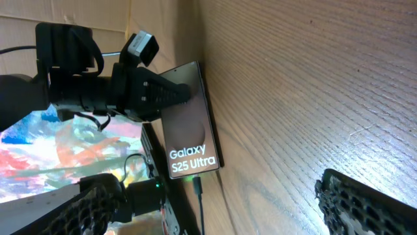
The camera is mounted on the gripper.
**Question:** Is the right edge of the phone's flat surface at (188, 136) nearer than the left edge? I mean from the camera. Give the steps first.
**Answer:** Normal (right, down, forward): [-0.35, -0.10, -0.93]
Result: yes

